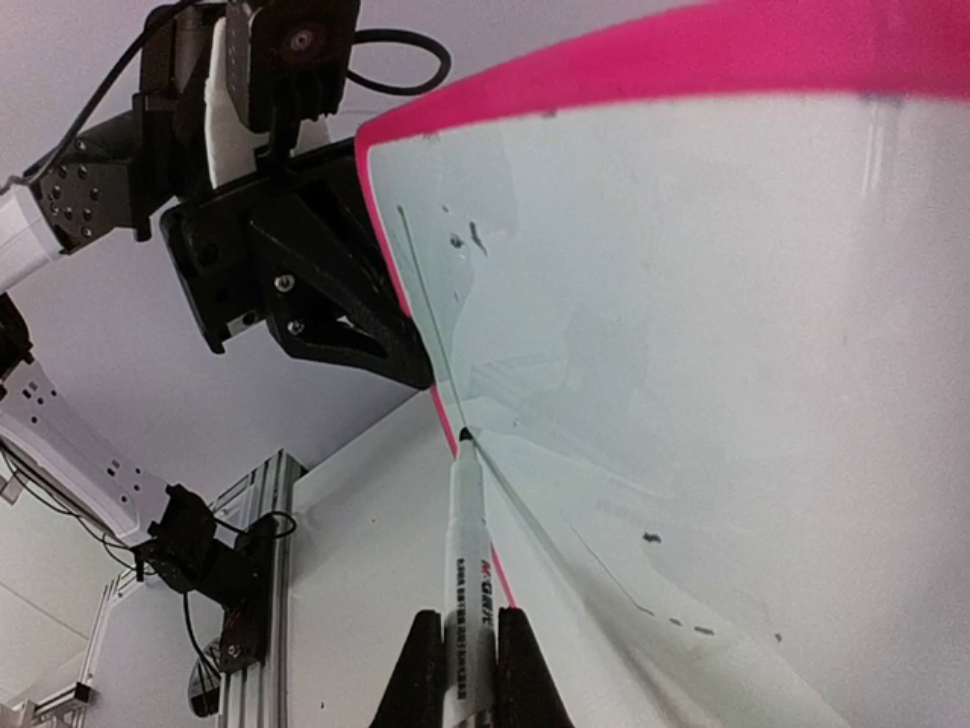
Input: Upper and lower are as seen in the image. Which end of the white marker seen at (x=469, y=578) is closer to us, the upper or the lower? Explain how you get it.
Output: Ends: upper (x=467, y=429); lower (x=472, y=727)
Axis, lower to upper (right, down, forward): [-0.04, -0.51, 0.86]
Result: the lower end
